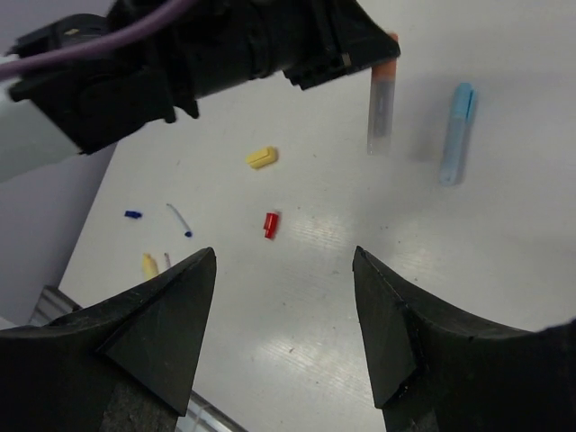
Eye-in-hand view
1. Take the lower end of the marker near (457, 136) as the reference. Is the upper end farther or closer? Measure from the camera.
farther
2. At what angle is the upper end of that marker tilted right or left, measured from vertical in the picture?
11° right
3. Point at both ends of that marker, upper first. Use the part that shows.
(467, 83) and (446, 186)
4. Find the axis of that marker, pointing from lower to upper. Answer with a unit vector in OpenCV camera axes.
[0.26, -0.96, 0.12]
